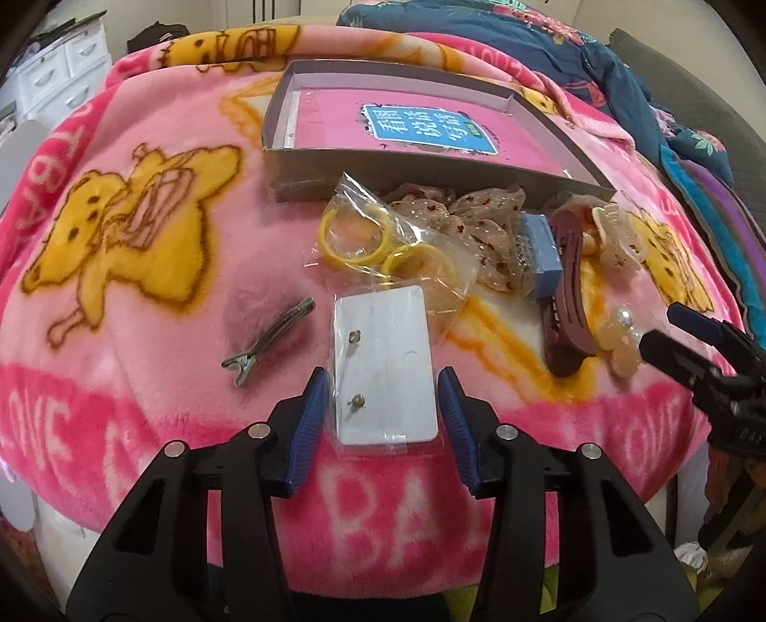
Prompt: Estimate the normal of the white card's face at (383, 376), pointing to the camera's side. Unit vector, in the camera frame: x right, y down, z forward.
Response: (-0.10, -0.47, -0.88)

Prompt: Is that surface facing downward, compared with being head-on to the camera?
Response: no

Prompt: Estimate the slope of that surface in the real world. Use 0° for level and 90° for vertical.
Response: 14°

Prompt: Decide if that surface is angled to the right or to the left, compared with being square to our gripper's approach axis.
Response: to the left

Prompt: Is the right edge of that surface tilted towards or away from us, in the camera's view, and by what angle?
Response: 6° towards us

